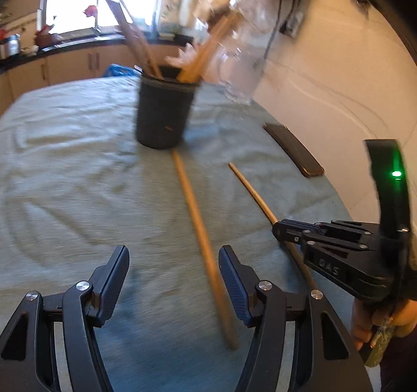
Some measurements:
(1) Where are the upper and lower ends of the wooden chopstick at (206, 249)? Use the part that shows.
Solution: (173, 149) and (235, 349)
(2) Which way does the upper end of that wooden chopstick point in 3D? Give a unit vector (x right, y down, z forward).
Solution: [-0.31, -0.79, 0.53]
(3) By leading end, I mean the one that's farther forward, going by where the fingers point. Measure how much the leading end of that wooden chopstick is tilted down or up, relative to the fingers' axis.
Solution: up by 40°
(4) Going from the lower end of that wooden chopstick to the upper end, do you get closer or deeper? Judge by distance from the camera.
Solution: deeper
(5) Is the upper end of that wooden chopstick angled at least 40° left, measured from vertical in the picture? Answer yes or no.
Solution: no
